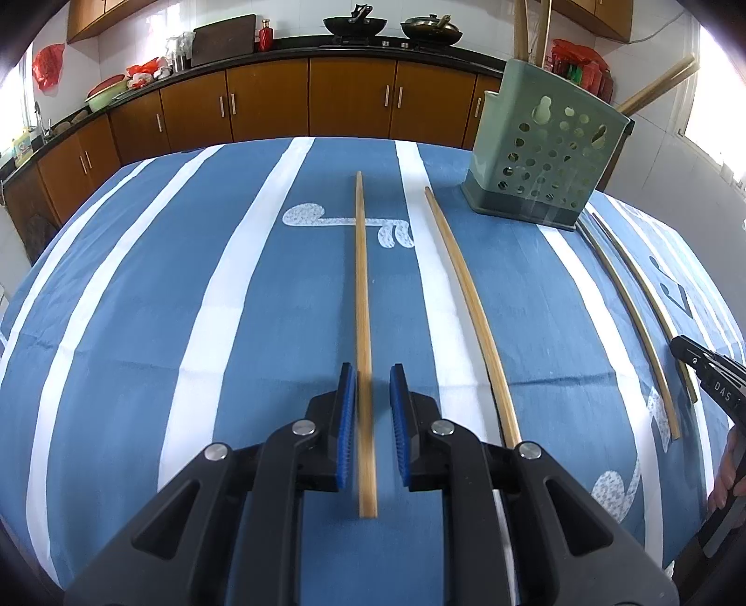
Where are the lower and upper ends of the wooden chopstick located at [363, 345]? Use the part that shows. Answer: [369, 518] and [359, 171]
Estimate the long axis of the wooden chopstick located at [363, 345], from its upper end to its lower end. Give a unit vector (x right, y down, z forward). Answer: x=0.04, y=0.77, z=-0.63
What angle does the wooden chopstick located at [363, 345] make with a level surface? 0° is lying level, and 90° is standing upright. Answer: 0°
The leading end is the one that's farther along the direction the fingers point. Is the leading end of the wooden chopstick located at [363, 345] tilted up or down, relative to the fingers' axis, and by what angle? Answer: 36° up
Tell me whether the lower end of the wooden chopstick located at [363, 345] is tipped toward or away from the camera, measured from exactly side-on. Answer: Toward
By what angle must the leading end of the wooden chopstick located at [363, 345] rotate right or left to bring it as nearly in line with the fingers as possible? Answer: Turn it 3° right
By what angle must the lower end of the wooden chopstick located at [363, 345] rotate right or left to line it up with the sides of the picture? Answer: Turn it 2° left
